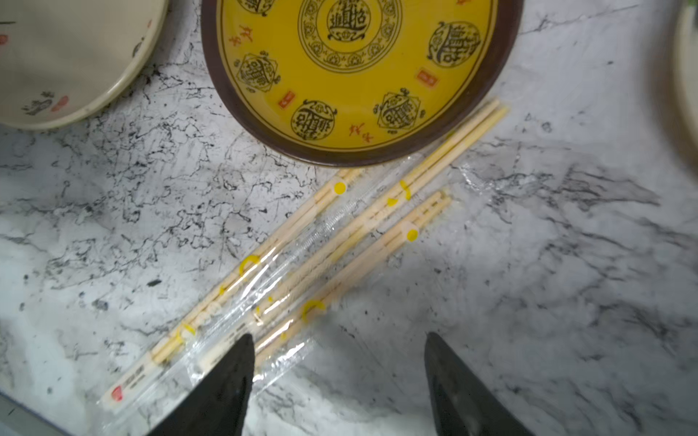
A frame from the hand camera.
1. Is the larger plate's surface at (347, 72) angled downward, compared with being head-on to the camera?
no
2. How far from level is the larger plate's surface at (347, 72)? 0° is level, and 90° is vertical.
1 deg
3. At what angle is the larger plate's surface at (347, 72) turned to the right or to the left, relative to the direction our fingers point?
to the left by 9 deg
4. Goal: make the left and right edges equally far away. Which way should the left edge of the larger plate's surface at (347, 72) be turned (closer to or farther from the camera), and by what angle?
turn it closer to the camera by 8 deg
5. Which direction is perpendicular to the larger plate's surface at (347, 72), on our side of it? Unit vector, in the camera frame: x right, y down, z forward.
[-0.10, -0.07, -0.99]
